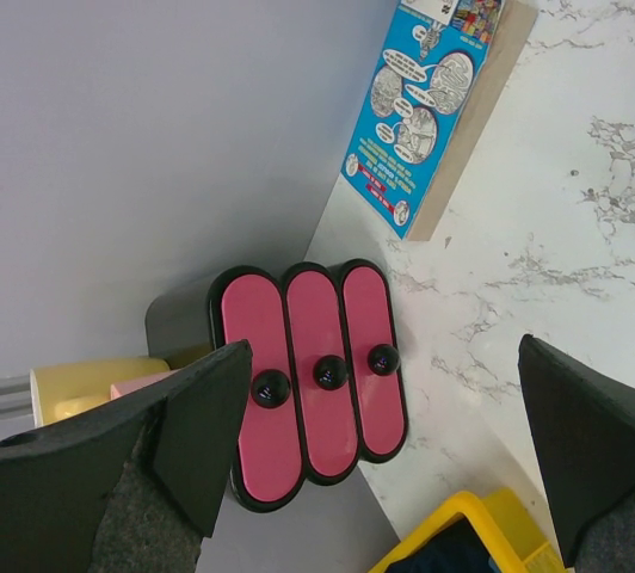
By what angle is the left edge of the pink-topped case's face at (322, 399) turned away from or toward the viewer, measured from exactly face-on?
34° toward the viewer
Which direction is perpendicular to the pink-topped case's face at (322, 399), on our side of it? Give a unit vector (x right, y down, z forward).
(0.55, -0.11, -0.83)
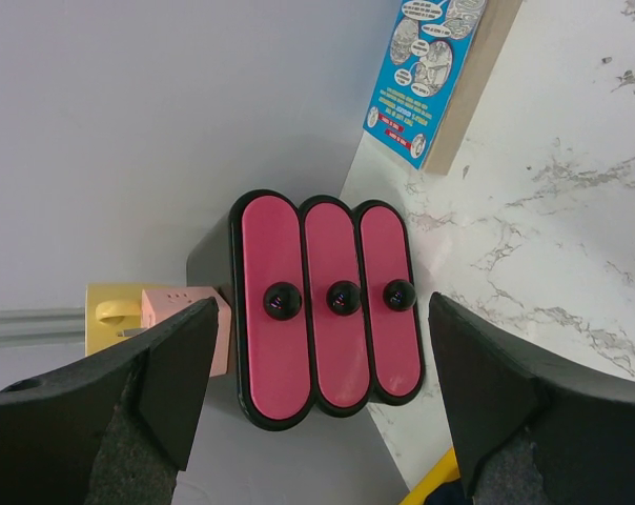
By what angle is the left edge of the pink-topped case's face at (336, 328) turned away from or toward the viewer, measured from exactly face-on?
31° toward the viewer
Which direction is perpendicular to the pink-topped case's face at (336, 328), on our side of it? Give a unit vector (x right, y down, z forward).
(0.47, -0.21, -0.86)
